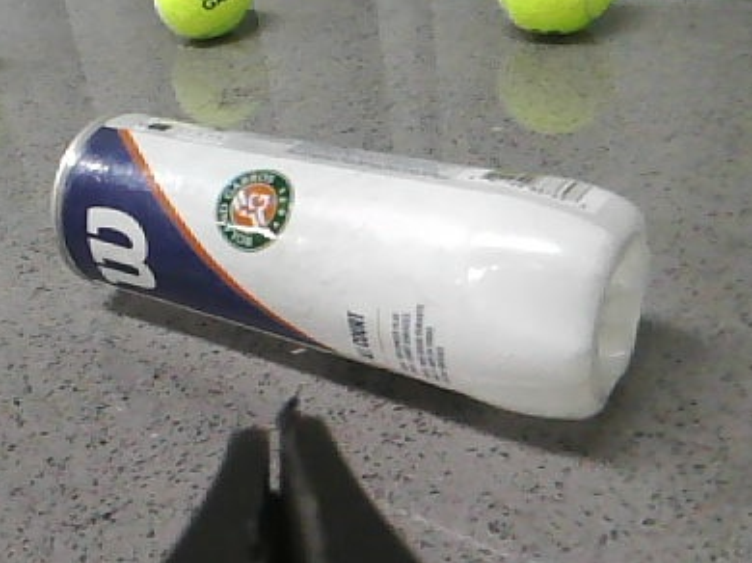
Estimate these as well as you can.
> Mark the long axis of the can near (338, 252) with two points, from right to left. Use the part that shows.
(636, 334) and (57, 175)
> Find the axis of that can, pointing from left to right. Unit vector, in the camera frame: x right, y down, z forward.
x=0.87, y=0.25, z=-0.43
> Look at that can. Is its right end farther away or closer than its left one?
closer
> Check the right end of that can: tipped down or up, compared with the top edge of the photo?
down
